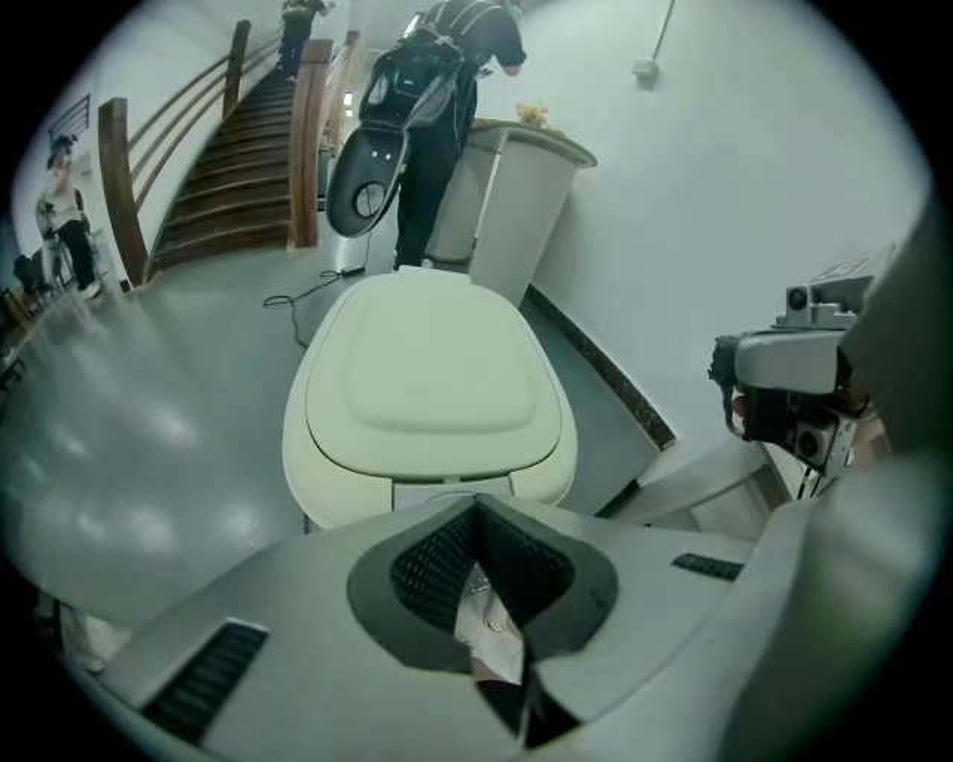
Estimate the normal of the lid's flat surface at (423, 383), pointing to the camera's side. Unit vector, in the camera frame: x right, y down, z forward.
[0.25, -0.64, -0.73]
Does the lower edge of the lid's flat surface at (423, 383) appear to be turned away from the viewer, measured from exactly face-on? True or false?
false
